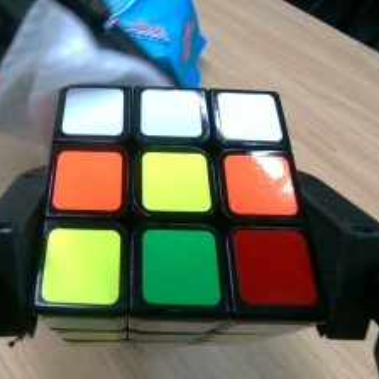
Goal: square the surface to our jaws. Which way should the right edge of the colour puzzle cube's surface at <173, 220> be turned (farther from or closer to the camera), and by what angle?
0 degrees.
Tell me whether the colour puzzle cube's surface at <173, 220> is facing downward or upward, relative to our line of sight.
Upward.
